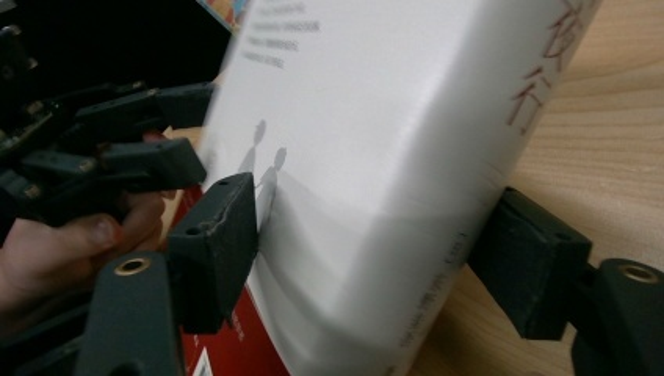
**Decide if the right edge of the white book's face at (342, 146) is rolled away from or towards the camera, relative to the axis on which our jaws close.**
Towards the camera.

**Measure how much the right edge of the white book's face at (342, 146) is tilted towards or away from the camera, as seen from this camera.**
51° towards the camera.

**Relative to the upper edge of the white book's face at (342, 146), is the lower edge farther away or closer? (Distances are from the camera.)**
Closer.

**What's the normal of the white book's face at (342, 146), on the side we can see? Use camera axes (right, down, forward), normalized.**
x=-0.77, y=-0.19, z=-0.61

